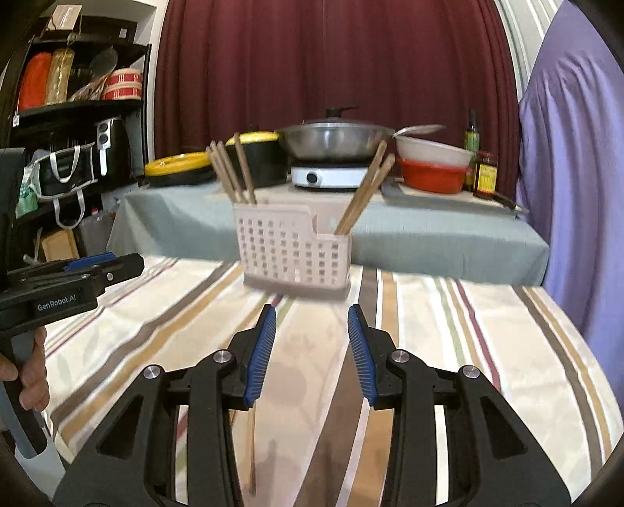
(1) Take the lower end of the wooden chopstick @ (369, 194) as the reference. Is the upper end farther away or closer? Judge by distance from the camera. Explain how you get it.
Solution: Ends: upper (394, 154); lower (343, 233)
Axis, lower to upper (right, down, forward): (0.30, -0.54, -0.78)
Result: closer
